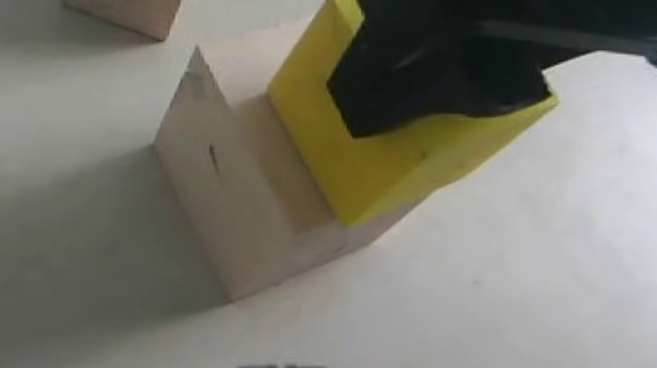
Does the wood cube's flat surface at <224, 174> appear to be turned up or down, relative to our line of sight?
Down
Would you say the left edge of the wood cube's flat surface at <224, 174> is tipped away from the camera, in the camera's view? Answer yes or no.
Yes
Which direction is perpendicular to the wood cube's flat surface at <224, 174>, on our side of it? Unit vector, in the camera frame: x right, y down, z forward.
(-0.82, 0.29, -0.50)
